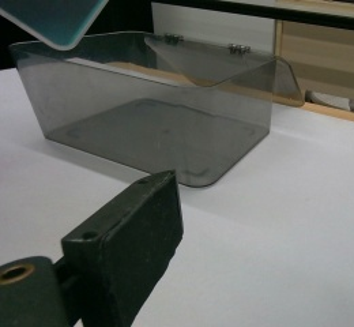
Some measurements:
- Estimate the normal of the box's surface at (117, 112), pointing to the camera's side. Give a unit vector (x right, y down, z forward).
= x=-0.61, y=0.47, z=-0.64
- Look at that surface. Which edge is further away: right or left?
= Left
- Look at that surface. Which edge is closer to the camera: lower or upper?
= Upper
